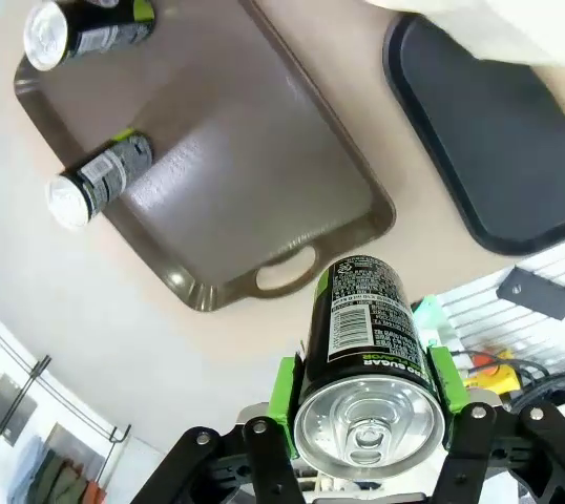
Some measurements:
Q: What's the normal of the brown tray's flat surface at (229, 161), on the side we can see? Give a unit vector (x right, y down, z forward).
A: x=-0.24, y=0.58, z=-0.78
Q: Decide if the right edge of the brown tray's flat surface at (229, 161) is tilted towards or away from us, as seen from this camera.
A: towards
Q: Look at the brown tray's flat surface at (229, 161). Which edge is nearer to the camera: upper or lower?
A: upper
